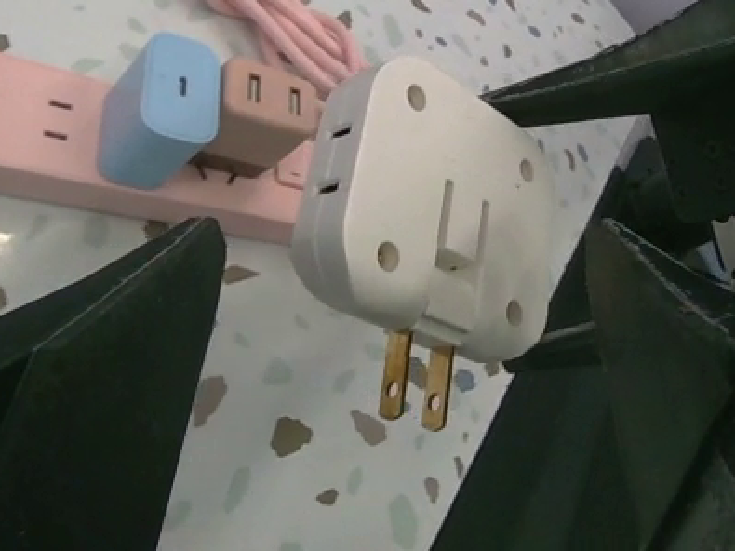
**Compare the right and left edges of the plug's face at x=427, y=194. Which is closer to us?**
left

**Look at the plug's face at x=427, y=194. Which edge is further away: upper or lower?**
upper

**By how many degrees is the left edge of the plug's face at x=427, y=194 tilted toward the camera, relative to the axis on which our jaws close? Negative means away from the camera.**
46

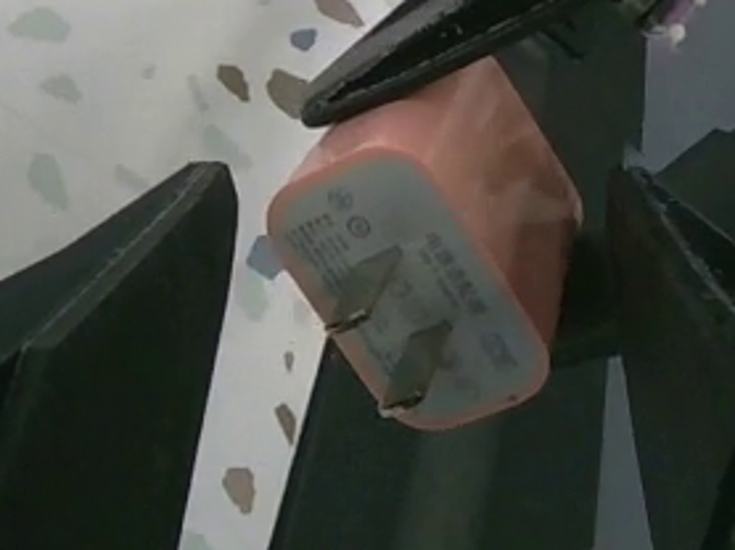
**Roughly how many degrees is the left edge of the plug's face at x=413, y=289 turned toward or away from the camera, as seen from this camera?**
17° away

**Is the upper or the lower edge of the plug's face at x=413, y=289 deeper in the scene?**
lower

